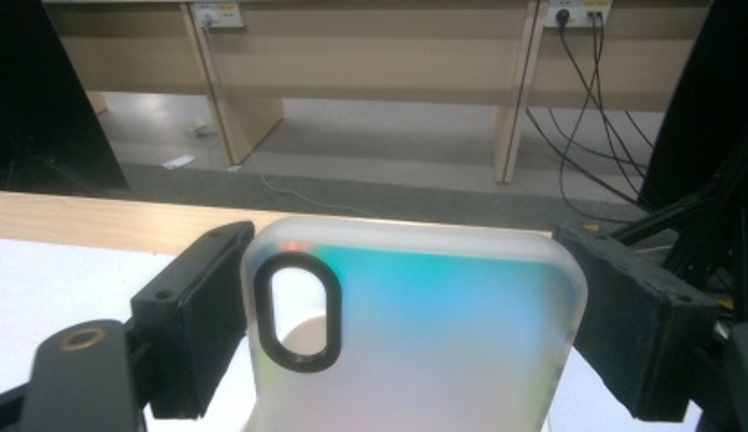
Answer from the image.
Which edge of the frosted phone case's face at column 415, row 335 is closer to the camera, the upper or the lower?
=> upper
